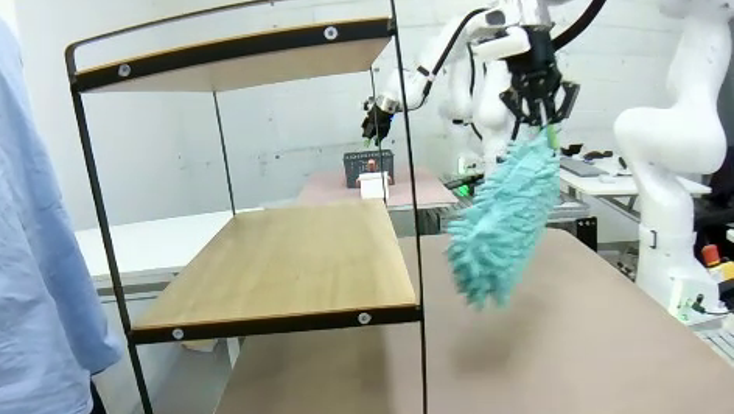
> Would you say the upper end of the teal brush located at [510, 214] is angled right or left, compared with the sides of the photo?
Right.
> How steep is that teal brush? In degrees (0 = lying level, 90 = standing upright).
27 degrees.
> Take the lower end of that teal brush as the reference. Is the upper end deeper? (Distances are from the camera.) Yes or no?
Yes.
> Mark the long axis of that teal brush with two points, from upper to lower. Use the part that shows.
[554, 128] and [462, 297]
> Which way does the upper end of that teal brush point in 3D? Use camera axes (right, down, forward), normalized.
[0.50, -0.62, 0.60]
